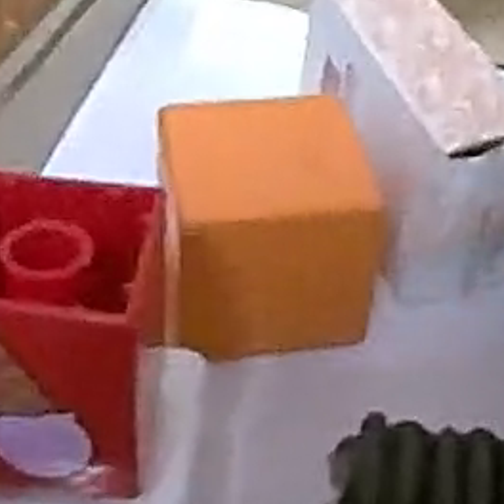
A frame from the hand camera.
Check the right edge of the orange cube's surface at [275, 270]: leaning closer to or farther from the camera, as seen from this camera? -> farther from the camera
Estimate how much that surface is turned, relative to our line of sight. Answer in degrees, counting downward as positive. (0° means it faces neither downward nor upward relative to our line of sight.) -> 39
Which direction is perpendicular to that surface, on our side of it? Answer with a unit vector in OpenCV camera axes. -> [0.18, 0.61, -0.77]
